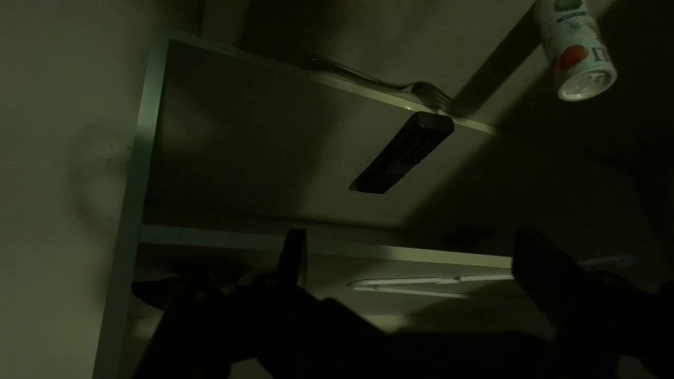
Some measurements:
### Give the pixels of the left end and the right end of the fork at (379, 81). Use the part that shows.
(307, 61) and (452, 101)

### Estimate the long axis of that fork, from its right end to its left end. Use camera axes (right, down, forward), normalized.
(-0.91, -0.13, -0.39)

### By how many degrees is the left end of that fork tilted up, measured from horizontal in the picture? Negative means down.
15

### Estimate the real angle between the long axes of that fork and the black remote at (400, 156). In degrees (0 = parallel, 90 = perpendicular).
88 degrees

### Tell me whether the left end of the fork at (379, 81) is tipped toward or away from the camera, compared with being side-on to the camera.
Toward

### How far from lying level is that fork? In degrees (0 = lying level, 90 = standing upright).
1 degree

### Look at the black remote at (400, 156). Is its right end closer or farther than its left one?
Closer

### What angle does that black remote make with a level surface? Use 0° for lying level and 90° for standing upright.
2 degrees

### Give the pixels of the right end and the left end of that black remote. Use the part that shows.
(446, 113) and (357, 197)

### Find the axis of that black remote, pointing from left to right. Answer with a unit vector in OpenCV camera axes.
(0.37, -0.41, -0.83)

